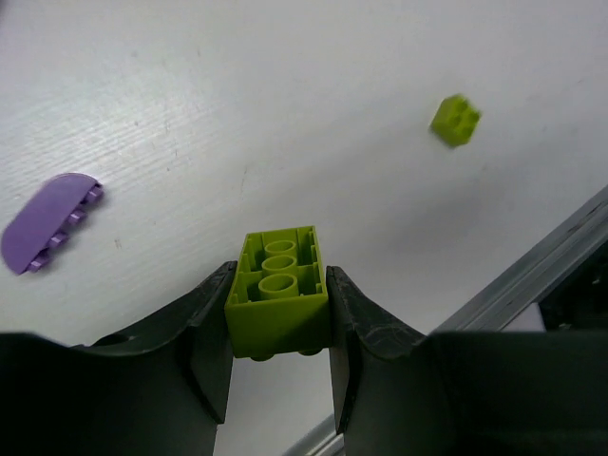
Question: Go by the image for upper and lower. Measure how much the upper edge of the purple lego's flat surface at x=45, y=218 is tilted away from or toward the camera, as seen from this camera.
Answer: 1° toward.

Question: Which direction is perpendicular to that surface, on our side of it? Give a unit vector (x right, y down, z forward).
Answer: (0.42, 0.03, -0.91)

